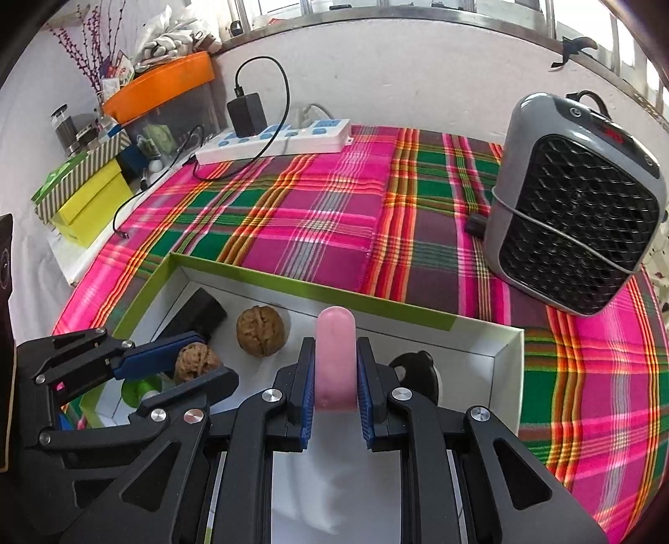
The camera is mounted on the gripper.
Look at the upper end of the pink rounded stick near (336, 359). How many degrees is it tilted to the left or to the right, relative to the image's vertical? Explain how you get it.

Ends: upper (336, 306); lower (336, 412)
Result: 0°

